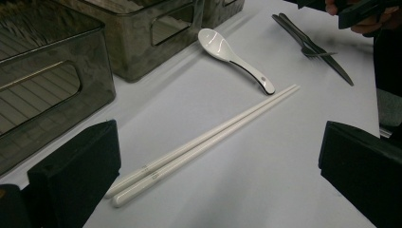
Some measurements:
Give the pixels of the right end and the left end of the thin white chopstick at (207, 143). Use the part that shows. (297, 85) and (113, 205)
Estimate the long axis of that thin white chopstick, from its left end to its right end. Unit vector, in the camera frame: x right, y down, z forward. (0.76, -0.41, 0.51)
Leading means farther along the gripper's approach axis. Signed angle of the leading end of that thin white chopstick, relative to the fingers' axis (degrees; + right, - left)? 51
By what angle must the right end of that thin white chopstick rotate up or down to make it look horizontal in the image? Turn it down by 33 degrees.
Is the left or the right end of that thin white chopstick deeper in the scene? Right.
